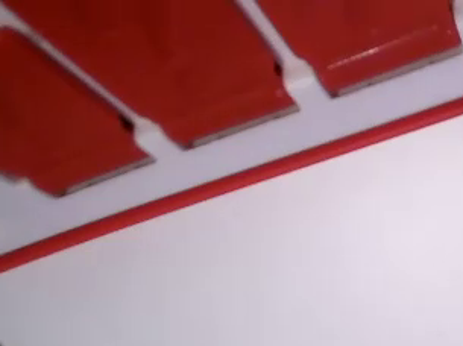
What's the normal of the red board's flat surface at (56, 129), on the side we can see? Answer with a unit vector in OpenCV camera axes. (-0.04, 0.78, -0.63)
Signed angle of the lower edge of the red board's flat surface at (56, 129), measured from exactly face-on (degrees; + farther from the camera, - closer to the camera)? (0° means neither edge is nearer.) 50
